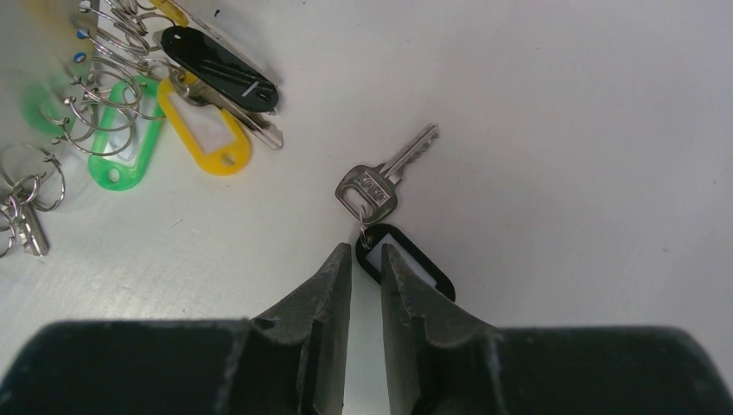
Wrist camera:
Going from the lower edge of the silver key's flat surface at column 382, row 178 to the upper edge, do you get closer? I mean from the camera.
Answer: No
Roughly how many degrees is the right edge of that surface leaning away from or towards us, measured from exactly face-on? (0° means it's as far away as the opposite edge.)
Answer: Away by 4 degrees
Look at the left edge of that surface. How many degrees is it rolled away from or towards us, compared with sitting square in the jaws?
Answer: Towards by 1 degree
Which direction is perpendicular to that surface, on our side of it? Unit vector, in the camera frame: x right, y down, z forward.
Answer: [0.02, -0.13, -0.99]
